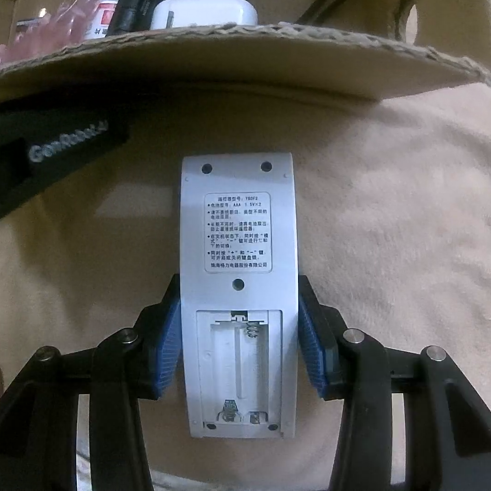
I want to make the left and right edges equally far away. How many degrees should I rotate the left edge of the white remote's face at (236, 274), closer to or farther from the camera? Turn it 5° closer to the camera
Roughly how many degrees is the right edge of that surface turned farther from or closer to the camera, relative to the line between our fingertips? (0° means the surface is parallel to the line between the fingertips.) 4° closer
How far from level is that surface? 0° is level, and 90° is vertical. 8°
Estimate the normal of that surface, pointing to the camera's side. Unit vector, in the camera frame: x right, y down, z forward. [-0.05, -0.04, -1.00]
